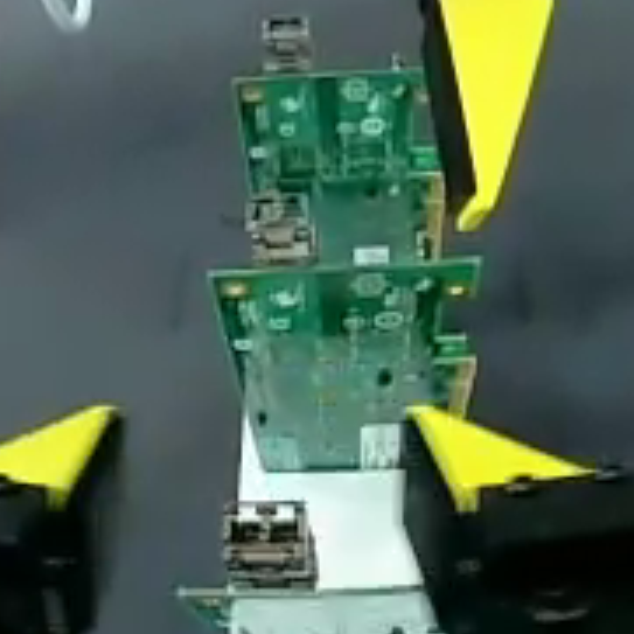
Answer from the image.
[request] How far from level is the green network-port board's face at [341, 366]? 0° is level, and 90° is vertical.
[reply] 88 deg
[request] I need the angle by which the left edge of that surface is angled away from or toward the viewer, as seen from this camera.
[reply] 1 deg toward
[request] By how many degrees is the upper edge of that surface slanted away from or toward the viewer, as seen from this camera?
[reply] 58 deg toward
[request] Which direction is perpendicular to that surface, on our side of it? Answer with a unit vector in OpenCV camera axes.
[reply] (-0.01, 0.81, -0.59)
